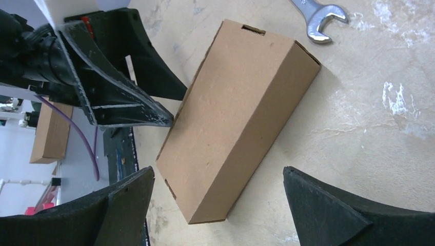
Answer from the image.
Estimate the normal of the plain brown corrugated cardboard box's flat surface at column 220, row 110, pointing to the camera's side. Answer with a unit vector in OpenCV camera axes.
(-0.69, -0.18, -0.70)
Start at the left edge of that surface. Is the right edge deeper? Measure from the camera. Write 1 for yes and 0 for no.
0
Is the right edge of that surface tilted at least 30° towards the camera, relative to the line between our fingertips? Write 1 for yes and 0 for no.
1
